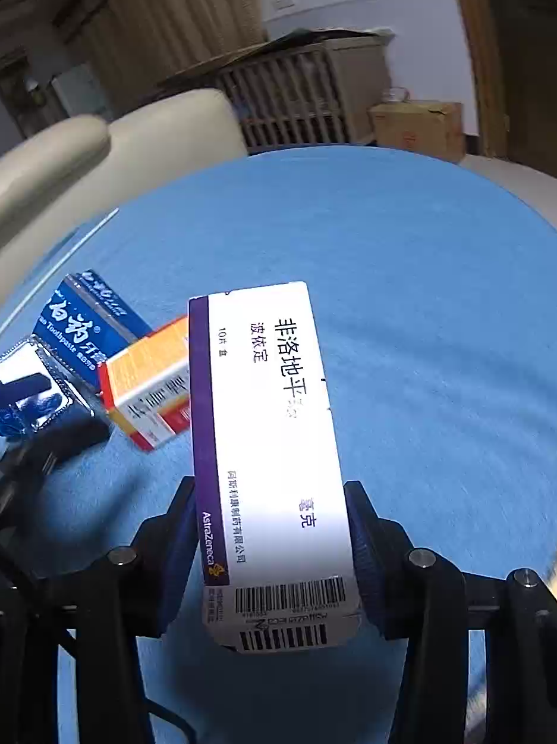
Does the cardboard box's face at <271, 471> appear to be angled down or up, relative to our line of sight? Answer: up
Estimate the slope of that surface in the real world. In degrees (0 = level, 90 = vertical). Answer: 15°
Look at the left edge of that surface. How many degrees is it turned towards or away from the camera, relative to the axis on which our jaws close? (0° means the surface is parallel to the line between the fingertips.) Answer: away from the camera by 4°
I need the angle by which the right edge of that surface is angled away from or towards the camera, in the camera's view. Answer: towards the camera by 3°
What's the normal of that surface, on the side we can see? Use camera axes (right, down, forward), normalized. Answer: x=-0.04, y=-0.54, z=-0.84
